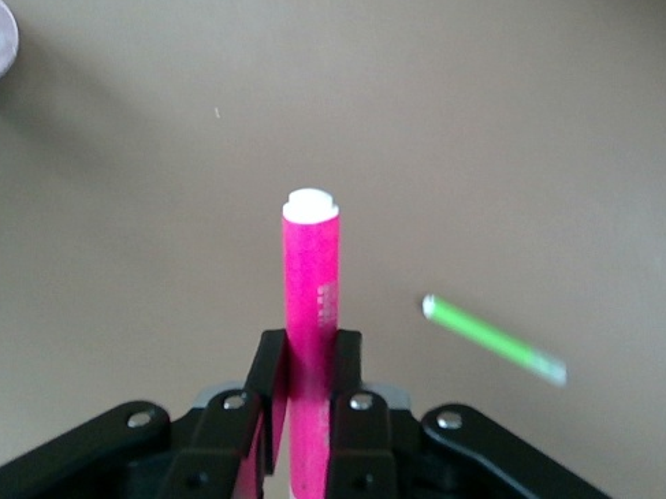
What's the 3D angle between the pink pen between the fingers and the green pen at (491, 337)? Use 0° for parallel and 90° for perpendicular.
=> 65°
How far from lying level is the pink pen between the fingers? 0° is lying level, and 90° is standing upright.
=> 18°
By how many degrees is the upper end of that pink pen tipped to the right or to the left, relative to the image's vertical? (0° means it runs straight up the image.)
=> right by 1°
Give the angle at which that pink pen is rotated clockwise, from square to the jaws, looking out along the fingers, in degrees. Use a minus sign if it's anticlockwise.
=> 3
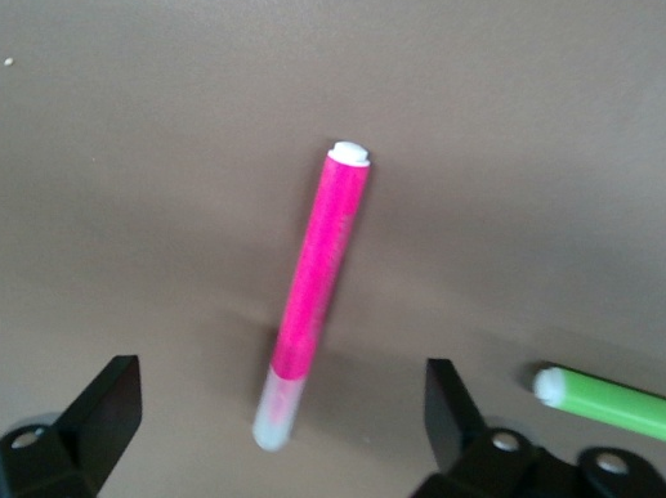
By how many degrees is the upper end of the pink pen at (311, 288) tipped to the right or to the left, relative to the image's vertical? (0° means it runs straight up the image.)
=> right by 16°
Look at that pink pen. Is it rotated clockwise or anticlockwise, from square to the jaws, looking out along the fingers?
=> clockwise
